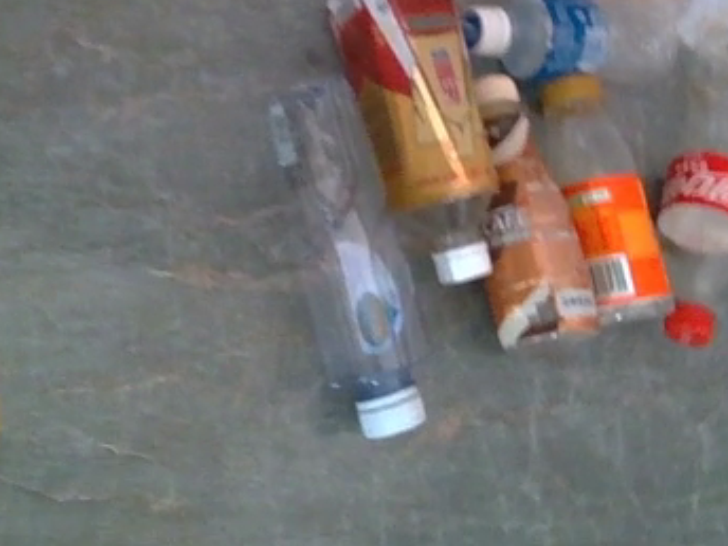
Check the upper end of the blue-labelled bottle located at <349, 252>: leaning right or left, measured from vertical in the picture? Left.
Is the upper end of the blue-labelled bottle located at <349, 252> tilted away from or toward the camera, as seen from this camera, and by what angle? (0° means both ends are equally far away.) 0°.
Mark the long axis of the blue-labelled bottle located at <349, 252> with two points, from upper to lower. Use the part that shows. <311, 83> and <391, 435>
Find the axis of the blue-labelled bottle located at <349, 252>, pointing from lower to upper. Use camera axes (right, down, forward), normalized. (-0.23, -0.97, -0.03)
